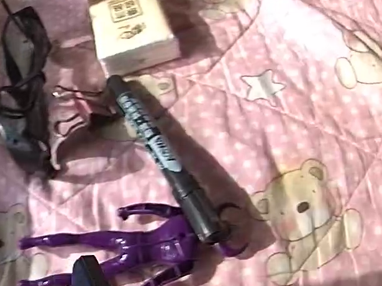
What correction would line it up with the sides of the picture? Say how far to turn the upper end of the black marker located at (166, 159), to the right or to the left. Turn it to the right by 32 degrees.
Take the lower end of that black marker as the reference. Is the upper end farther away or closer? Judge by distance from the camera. Farther away.
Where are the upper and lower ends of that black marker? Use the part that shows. (110, 76) and (217, 245)
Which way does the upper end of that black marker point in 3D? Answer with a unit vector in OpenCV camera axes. (-0.49, -0.65, 0.59)
